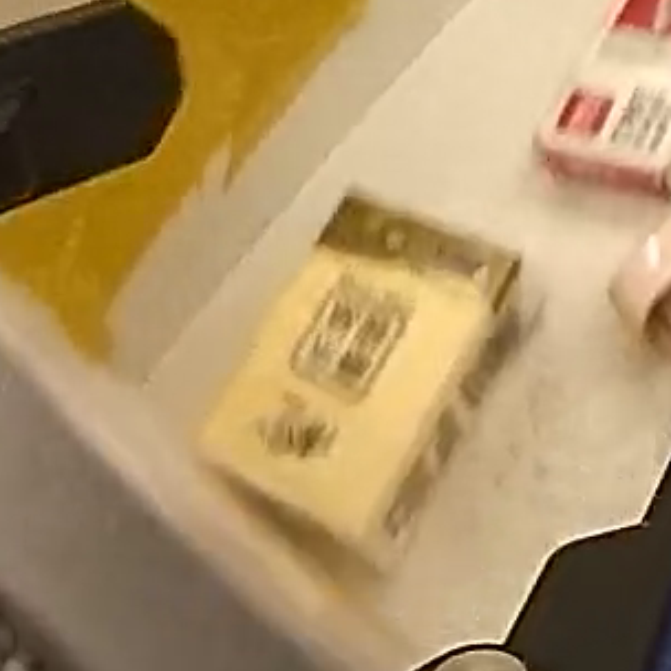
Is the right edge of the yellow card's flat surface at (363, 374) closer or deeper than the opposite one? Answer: Closer.
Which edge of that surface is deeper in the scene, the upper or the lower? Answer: The upper edge.
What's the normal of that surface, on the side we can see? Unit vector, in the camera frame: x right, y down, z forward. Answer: [-0.40, -0.49, -0.78]
